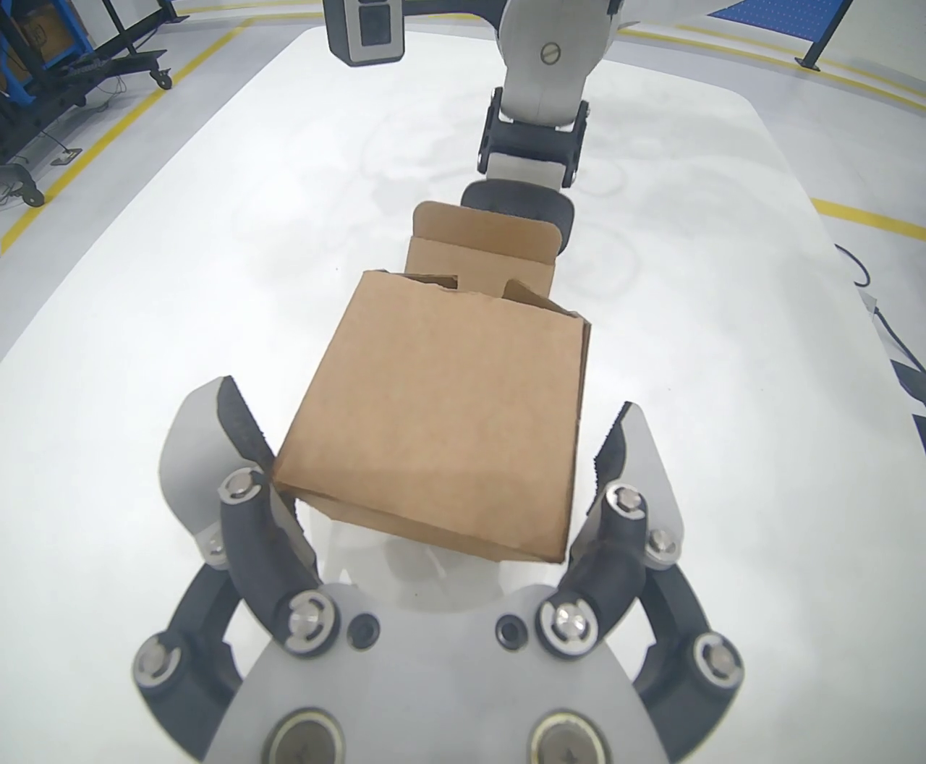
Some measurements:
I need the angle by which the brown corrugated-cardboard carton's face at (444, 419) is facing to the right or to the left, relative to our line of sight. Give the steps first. Normal (right, down, forward): x=0.09, y=-0.48, z=-0.87
Result: right by 3°
